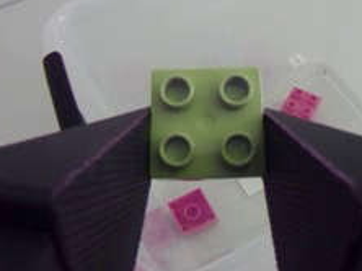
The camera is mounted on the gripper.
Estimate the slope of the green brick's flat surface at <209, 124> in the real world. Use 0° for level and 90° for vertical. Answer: 24°
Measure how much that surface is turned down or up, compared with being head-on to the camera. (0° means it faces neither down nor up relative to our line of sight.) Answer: 5° up
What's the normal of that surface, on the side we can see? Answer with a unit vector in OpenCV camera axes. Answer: x=-0.07, y=-0.06, z=-1.00
